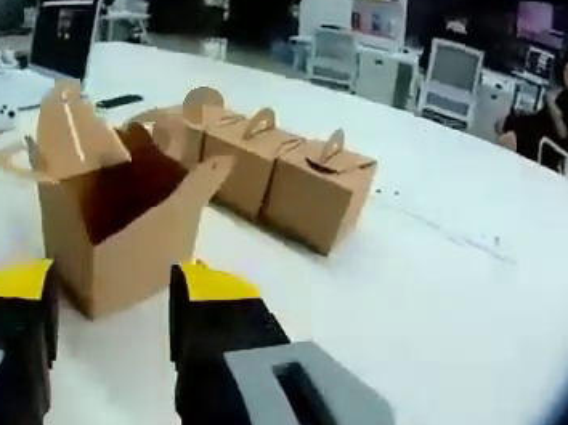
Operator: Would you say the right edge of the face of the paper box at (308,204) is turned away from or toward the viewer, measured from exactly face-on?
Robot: toward
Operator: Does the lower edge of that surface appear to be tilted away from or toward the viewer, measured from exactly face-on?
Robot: away
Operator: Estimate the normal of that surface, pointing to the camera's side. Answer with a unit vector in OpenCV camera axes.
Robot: [-0.50, 0.36, -0.79]
